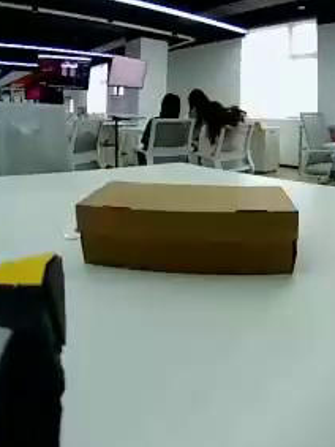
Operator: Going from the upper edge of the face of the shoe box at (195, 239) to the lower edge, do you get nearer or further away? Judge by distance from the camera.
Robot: Further away.
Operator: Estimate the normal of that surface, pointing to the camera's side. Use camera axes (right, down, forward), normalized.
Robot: x=-0.16, y=0.40, z=-0.90
